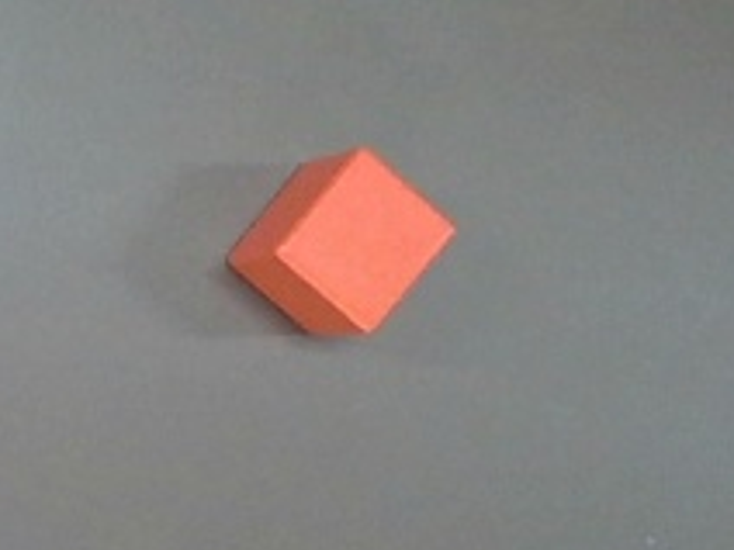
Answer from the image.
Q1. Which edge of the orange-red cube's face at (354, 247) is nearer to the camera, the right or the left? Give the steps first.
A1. Normal (right, down, forward): (0.46, -0.01, -0.89)
Result: the left edge

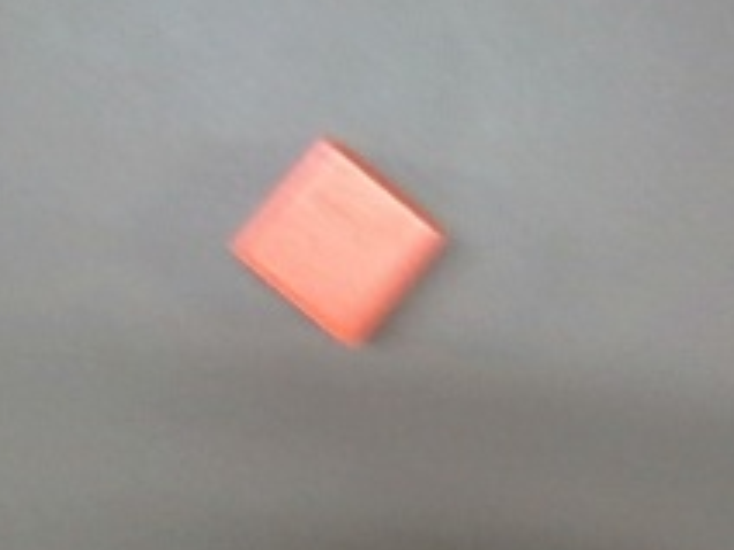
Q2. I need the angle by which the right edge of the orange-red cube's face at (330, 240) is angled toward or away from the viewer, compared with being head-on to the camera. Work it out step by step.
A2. Normal (right, down, forward): (-0.03, 0.08, -1.00)
Result: toward the viewer by 3 deg

